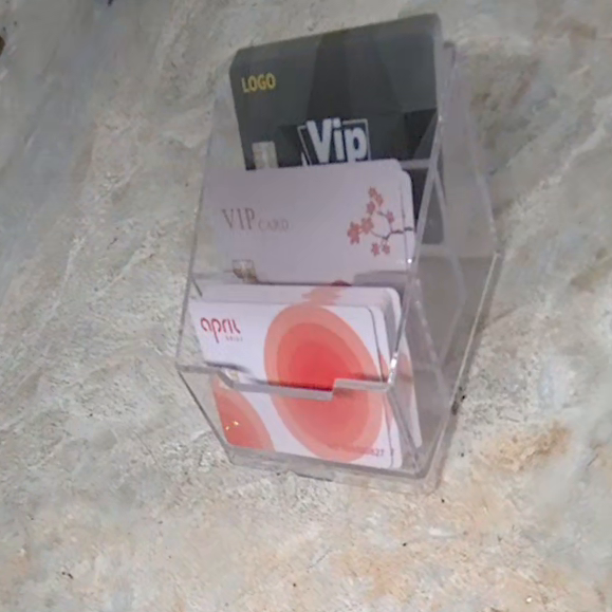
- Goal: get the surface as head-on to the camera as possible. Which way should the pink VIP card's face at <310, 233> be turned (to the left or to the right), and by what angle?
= Turn it to the right by 36 degrees.
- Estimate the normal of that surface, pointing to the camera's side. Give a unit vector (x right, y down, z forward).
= (-0.60, -0.03, -0.80)
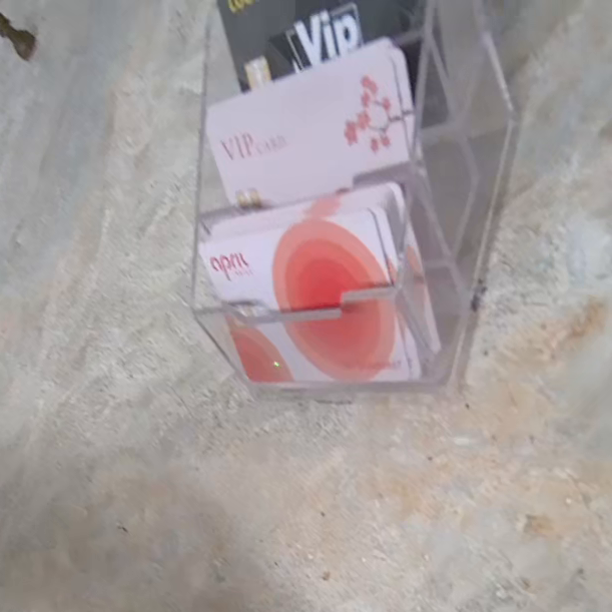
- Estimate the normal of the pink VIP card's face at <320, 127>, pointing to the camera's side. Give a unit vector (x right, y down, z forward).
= (-0.65, 0.14, -0.75)
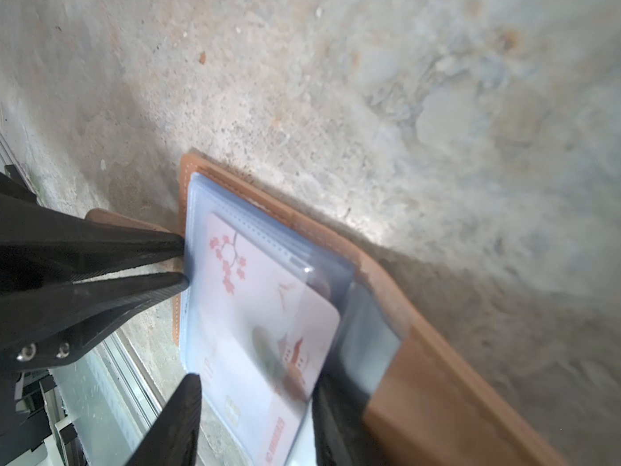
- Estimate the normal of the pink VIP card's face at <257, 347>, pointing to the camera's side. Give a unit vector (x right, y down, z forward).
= (-0.58, 0.23, -0.78)
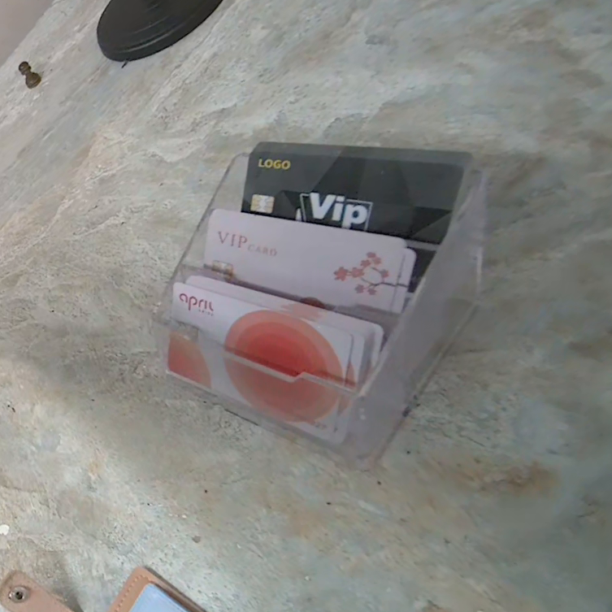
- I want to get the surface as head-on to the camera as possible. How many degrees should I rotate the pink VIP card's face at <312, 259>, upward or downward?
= Turn it upward by 1 degree.
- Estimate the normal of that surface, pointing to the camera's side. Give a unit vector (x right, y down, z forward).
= (-0.42, 0.06, -0.91)
